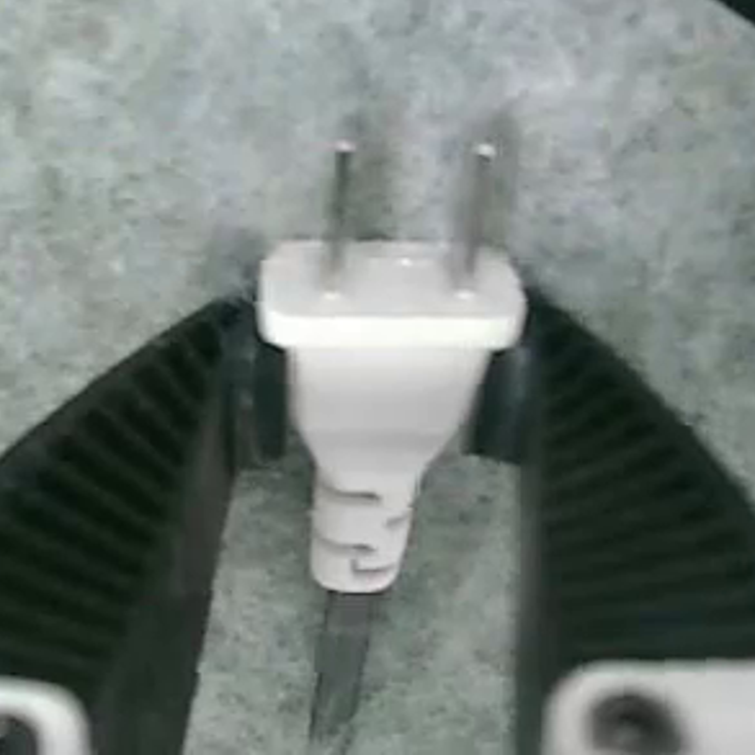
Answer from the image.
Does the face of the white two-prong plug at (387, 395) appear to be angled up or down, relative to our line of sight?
Down
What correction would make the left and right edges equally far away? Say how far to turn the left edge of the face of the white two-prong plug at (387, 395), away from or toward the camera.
Turn it away from the camera by 5 deg
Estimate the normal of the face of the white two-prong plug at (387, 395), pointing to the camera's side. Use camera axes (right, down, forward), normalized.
(0.06, 0.63, -0.78)
